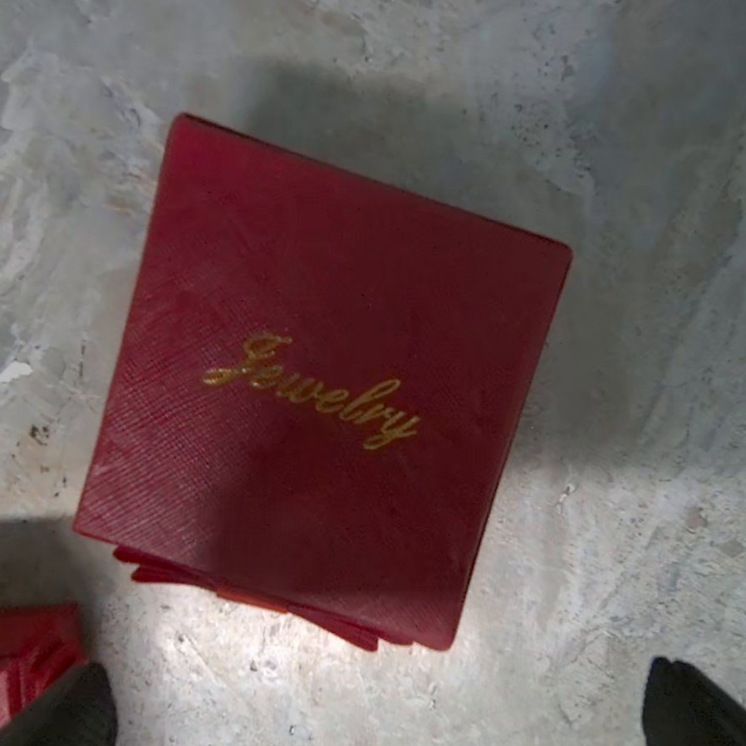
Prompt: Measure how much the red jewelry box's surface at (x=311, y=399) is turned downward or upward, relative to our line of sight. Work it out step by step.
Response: Normal (right, down, forward): x=0.03, y=0.08, z=-1.00
Result: Down by 7°

